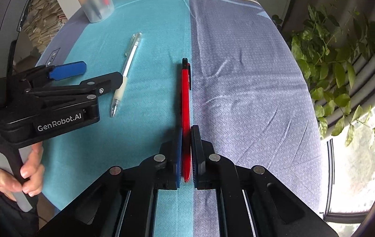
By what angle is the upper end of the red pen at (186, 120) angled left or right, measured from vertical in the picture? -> left by 1 degree
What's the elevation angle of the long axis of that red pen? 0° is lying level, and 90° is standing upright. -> 2 degrees
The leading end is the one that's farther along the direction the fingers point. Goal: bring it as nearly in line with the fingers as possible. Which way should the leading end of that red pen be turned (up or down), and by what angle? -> turn it down by 43 degrees
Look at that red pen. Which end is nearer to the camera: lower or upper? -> lower
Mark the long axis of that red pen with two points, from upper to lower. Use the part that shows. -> (185, 58) and (186, 182)
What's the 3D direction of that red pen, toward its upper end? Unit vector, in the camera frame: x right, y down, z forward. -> [-0.01, -0.93, 0.37]
